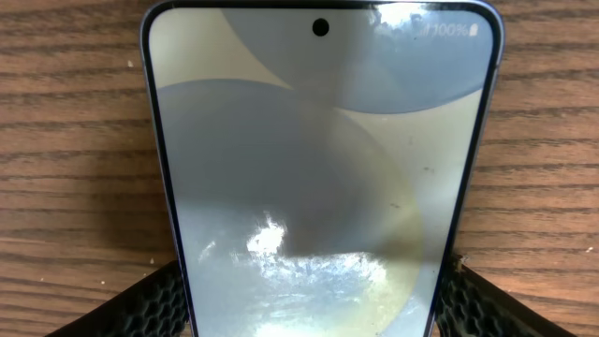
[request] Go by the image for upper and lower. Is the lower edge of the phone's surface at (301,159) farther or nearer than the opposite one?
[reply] farther
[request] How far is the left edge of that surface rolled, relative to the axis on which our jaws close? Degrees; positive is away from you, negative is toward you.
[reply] 0
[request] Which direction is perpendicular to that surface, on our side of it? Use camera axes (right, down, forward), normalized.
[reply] [-0.01, 0.39, -0.92]
